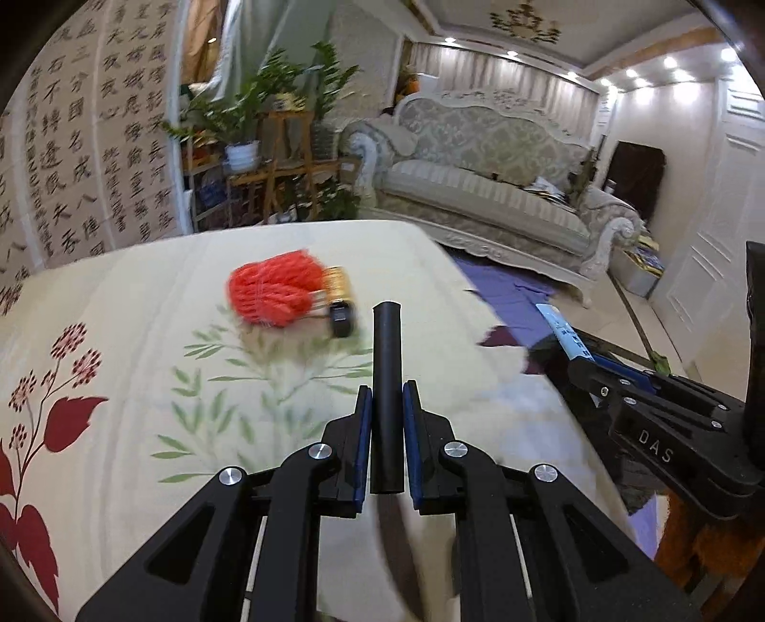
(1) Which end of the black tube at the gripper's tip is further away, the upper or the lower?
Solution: the upper end
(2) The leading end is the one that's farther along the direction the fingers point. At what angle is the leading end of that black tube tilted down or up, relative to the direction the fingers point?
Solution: 36 degrees up
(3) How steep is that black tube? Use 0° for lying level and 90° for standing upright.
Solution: 9 degrees
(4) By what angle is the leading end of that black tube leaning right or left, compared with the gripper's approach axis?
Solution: 1 degree right
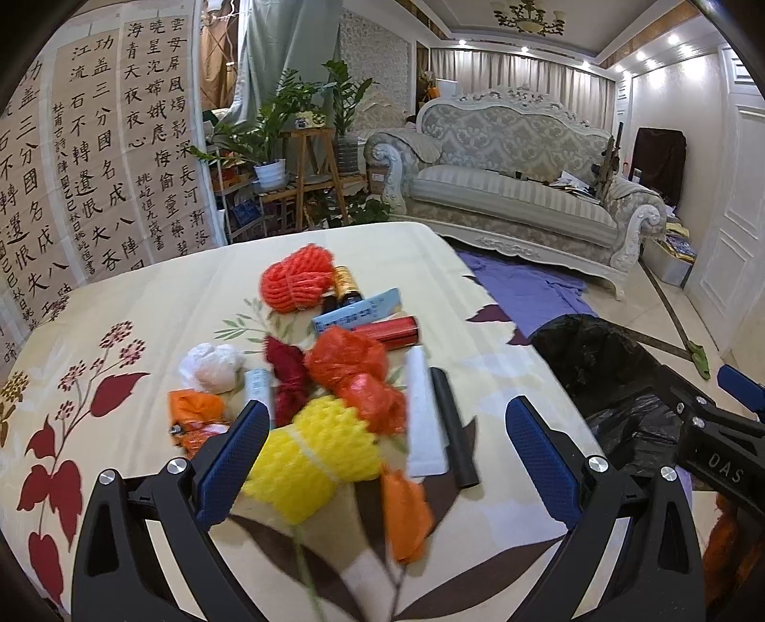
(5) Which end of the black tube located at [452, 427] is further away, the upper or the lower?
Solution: the upper end
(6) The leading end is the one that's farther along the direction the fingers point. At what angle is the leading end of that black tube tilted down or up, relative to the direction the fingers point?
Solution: 28 degrees up
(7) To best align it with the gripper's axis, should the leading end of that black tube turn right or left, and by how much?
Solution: turn it 8 degrees right
